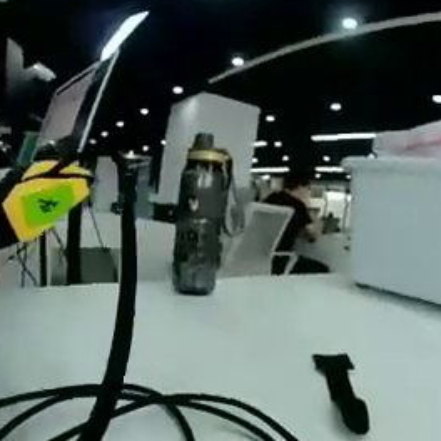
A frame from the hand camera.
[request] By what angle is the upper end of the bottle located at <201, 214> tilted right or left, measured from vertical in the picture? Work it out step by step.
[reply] Ends: upper <212, 136>; lower <194, 294>
Result: 7° right.
